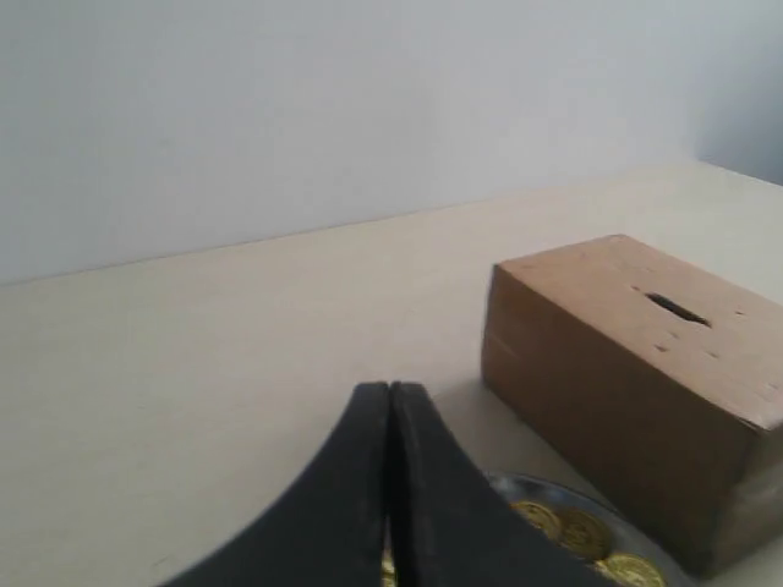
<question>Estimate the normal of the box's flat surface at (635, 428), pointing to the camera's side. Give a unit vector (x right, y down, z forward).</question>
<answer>(-0.87, 0.24, -0.44)</answer>
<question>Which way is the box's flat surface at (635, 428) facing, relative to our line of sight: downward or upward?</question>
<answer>Downward</answer>
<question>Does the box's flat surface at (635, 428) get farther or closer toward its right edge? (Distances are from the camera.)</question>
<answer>Closer</answer>
